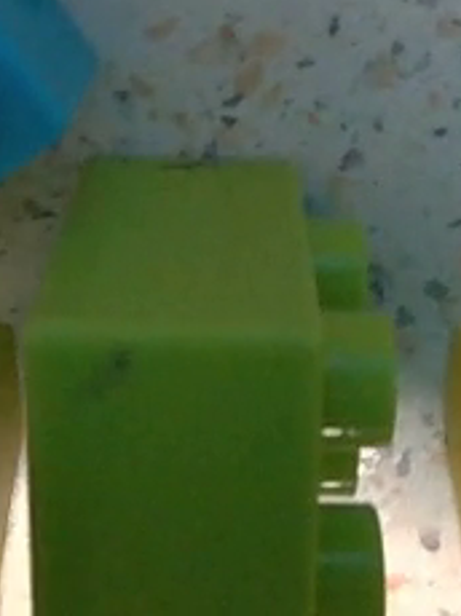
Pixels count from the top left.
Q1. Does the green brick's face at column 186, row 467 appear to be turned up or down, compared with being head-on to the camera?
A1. down

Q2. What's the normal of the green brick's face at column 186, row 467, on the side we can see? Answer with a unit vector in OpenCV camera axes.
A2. (0.01, 0.49, -0.87)

